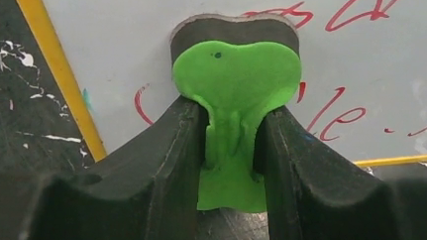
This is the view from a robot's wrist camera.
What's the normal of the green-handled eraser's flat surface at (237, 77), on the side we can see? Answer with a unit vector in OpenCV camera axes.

(-0.06, 0.62, -0.78)

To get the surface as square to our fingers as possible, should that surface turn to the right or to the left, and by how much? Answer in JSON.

{"turn": "right", "degrees": 1}

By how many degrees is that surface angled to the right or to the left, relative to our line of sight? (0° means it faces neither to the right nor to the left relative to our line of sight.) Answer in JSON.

{"direction": "left", "degrees": 1}

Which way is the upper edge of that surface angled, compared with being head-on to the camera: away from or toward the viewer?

Toward.

